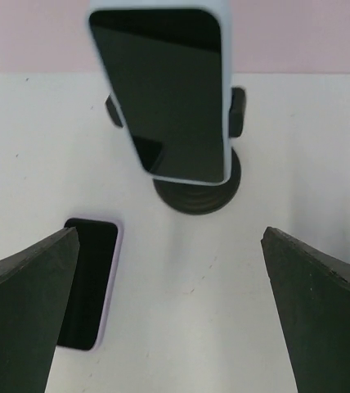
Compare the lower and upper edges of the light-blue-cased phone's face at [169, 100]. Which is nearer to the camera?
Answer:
Upper
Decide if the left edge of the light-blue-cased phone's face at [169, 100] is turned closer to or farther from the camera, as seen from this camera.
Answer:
Farther
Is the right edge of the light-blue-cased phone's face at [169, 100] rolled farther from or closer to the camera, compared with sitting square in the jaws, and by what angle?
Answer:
13° closer
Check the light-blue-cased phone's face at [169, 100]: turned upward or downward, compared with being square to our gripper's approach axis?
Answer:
Down
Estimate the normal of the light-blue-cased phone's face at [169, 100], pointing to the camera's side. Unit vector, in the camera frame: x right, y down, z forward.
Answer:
x=-0.22, y=0.86, z=-0.47
